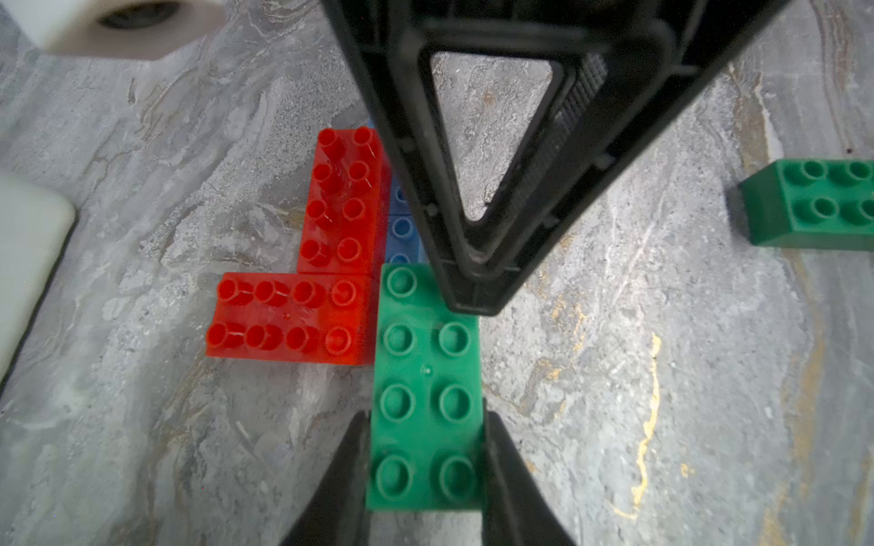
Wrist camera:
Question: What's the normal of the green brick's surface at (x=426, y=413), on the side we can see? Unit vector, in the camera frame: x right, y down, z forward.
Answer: [0.02, -0.36, -0.93]

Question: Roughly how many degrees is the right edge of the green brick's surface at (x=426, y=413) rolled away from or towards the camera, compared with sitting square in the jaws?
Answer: 0°.

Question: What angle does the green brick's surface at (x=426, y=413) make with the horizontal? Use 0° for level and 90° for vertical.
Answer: 9°.

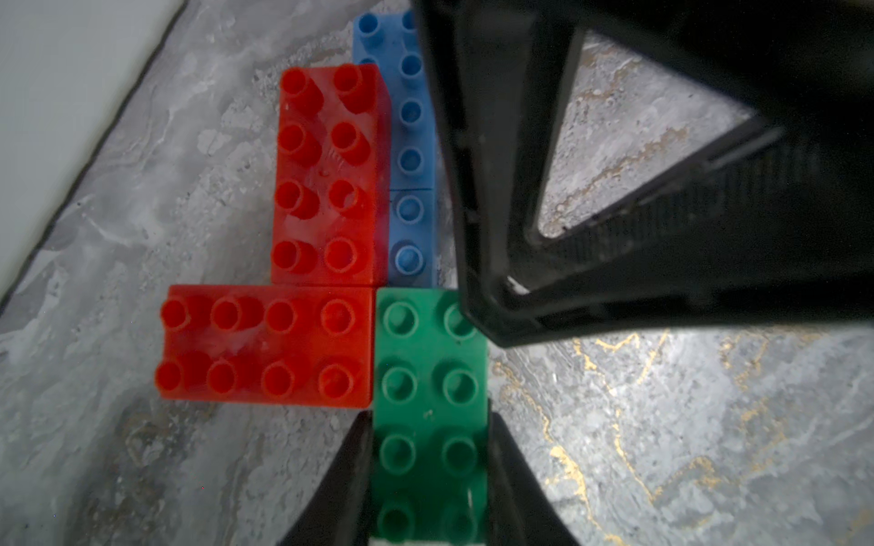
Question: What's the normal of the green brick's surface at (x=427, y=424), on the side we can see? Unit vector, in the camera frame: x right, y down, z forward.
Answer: [-0.06, -0.08, -1.00]

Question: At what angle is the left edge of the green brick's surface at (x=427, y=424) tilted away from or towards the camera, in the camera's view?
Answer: Away by 5°.

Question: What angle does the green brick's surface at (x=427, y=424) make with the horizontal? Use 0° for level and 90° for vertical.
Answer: 2°.

